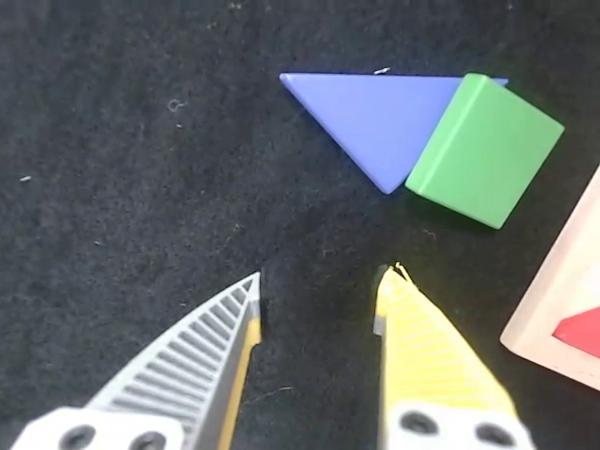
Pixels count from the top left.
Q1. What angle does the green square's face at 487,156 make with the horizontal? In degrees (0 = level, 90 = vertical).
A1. 7 deg

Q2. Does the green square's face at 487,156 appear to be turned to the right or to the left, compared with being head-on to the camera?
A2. to the right

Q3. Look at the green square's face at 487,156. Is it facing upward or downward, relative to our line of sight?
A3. downward

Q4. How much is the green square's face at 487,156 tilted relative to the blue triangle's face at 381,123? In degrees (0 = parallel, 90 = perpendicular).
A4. 8 deg

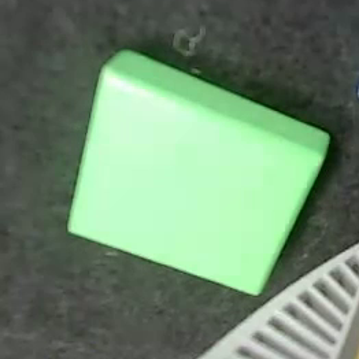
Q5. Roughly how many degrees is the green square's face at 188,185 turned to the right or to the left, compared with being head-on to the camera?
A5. 21 deg to the left

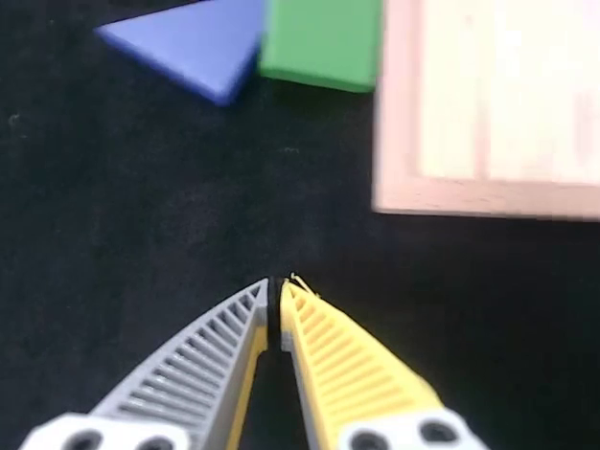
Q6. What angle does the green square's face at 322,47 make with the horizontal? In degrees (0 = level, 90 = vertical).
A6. 6 deg

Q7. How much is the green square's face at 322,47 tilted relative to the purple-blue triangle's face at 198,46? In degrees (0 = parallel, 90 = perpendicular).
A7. 6 deg

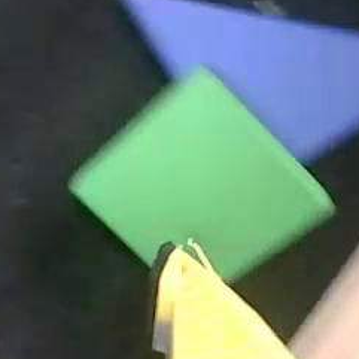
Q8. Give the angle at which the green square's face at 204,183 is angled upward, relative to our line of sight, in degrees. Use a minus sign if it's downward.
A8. -15

